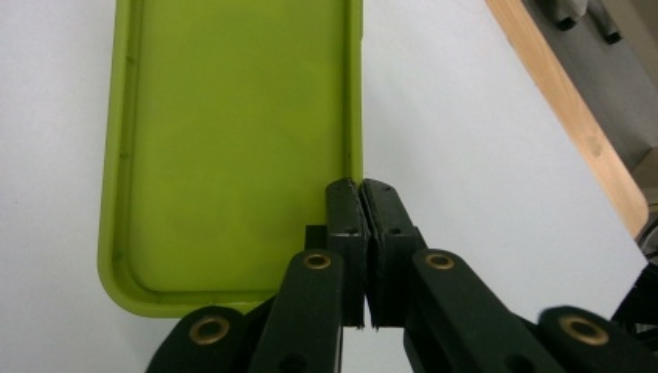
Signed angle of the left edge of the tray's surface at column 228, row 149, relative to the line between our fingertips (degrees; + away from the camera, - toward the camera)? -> -6
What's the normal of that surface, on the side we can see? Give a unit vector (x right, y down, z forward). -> x=0.12, y=-0.07, z=-0.99
